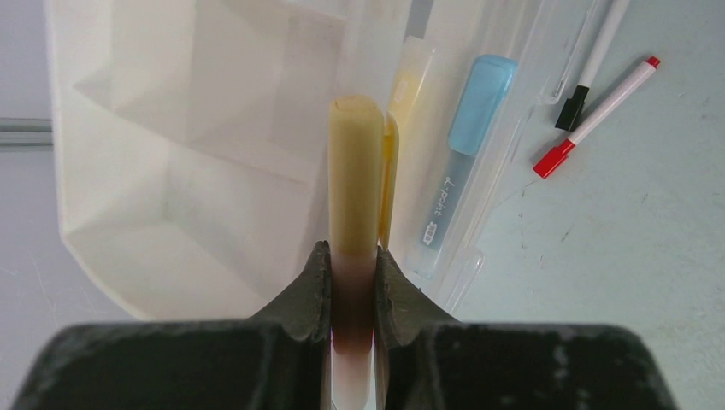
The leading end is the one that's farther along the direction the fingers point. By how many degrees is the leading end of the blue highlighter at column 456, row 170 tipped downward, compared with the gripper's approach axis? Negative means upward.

-64

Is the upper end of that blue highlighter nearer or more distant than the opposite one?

Nearer.

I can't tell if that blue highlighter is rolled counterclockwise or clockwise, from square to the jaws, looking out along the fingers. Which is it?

Clockwise.

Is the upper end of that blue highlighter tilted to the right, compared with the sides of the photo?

Yes.

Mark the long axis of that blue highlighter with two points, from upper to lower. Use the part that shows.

column 496, row 55 and column 419, row 274

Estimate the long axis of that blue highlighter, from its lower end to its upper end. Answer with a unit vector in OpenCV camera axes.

[0.22, -0.89, -0.40]

